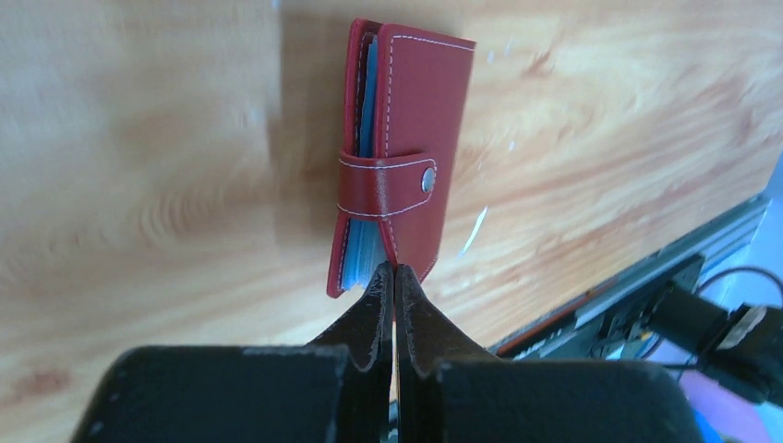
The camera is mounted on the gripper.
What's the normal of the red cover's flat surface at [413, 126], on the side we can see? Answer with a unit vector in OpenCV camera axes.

(0.79, 0.21, -0.58)

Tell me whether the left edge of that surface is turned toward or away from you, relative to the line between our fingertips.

toward

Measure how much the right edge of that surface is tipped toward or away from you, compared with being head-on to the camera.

55 deg away

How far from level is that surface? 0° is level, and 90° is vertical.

21 deg

